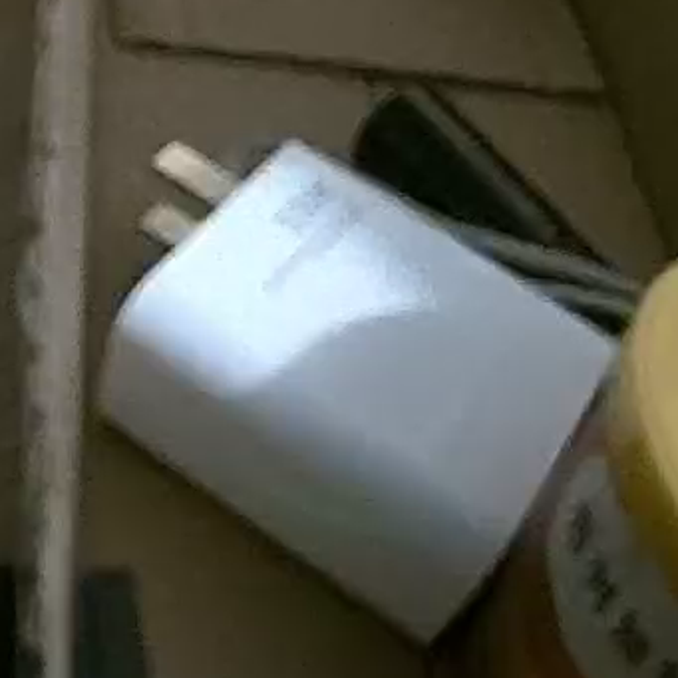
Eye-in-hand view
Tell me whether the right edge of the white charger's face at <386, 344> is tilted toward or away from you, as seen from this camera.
away

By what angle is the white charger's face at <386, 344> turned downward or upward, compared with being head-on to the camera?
38° up

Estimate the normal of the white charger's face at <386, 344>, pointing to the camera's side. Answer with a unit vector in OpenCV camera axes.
x=0.27, y=-0.59, z=-0.76

